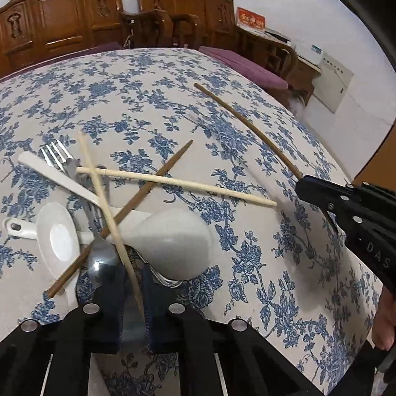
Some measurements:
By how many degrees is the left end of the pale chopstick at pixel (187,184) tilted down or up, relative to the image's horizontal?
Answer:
11° up
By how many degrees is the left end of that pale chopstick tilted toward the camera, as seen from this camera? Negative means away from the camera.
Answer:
12
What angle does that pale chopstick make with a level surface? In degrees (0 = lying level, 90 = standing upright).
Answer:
2°
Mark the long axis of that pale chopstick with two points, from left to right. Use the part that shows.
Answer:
(95,170) and (276,204)
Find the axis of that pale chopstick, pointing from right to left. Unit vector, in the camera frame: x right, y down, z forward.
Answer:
[-0.96, -0.17, -0.23]
